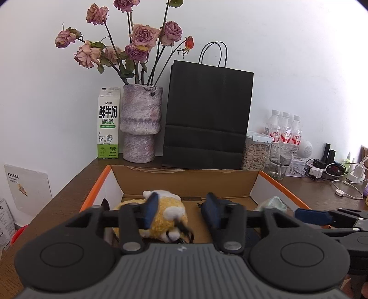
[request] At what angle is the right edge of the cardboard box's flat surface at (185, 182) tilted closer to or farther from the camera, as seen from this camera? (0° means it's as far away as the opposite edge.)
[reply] Farther from the camera by 11°
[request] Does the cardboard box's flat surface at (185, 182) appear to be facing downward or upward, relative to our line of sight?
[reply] Downward
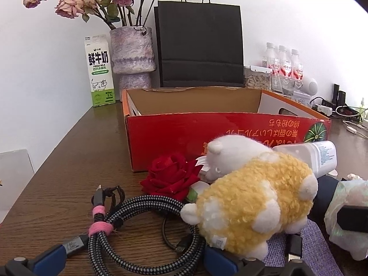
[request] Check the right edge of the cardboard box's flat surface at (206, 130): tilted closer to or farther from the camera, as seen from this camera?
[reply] Farther from the camera
